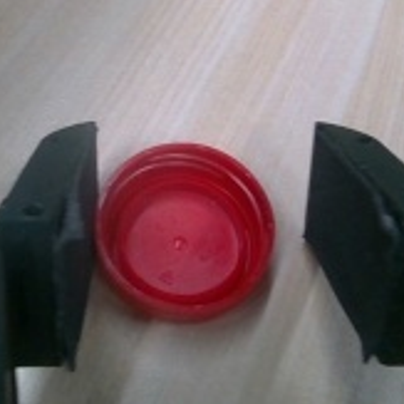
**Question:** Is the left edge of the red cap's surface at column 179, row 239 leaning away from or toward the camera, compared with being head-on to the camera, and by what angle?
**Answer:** toward by 5 deg

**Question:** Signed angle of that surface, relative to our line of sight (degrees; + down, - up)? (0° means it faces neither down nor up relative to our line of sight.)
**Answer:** -20

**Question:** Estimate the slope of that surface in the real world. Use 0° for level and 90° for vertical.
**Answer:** 1 deg

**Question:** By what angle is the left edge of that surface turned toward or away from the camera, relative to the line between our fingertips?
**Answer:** toward by 3 deg

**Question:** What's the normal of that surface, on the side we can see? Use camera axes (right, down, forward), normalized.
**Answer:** (0.12, -0.41, -0.91)

